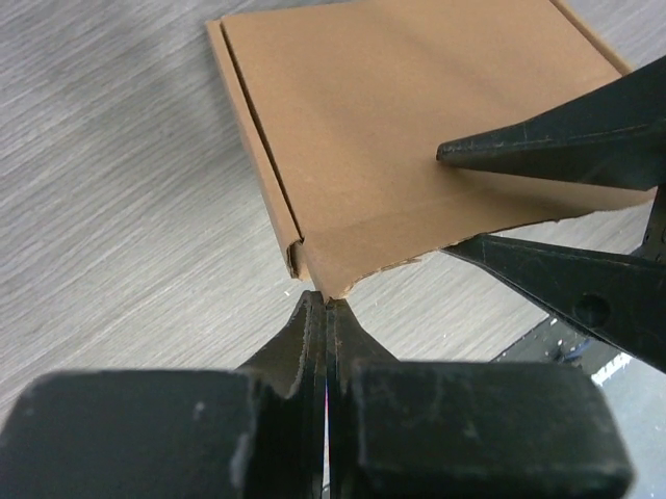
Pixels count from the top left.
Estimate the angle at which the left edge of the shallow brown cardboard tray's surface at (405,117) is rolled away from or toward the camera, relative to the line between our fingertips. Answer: Toward by 3 degrees
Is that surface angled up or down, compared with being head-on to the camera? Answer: Up
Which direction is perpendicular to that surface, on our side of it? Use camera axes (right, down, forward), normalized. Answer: [0.06, -0.48, -0.88]
